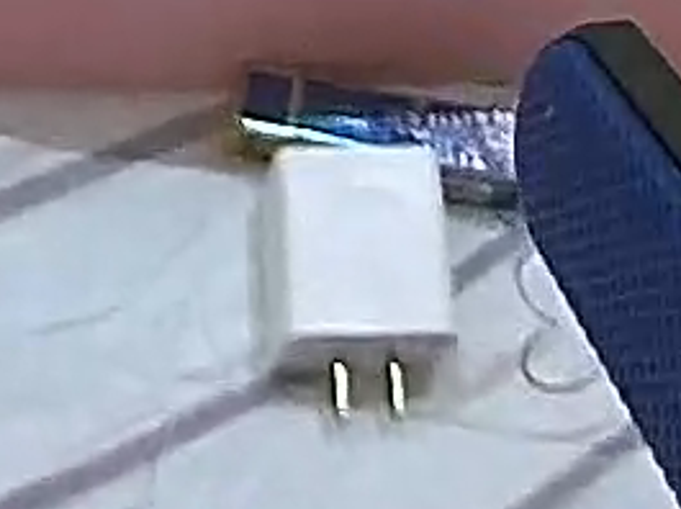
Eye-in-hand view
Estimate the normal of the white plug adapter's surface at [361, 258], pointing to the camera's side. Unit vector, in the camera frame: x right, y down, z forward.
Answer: (0.22, -0.47, -0.86)
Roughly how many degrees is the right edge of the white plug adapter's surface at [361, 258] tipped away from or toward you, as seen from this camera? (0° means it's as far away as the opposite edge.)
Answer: away by 15°
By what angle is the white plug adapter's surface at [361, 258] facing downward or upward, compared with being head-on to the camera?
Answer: up by 29°
